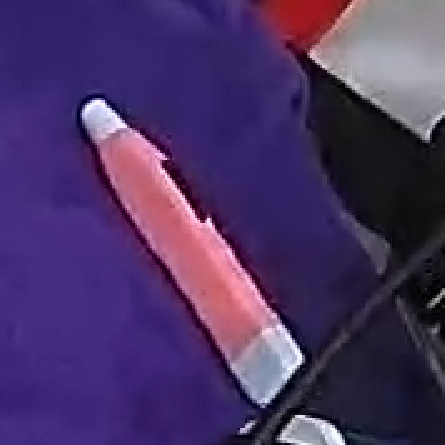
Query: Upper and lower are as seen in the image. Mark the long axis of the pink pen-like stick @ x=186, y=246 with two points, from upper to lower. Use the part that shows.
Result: x=83, y=108 and x=283, y=389
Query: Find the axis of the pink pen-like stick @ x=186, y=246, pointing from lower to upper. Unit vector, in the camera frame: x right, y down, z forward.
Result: [-0.59, -0.74, 0.32]
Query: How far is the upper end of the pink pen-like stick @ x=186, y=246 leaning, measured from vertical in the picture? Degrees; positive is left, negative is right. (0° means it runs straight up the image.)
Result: 36
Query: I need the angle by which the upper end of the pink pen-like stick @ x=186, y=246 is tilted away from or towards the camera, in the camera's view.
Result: Away from the camera by 19 deg.
